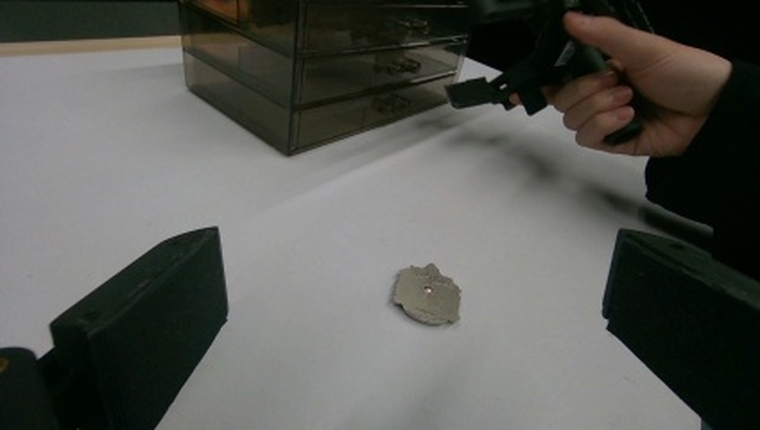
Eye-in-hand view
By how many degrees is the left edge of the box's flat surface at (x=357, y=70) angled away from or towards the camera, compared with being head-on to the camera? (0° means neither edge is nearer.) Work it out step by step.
Normal (right, down, forward): (0.76, 0.49, -0.43)
Result: towards by 50 degrees
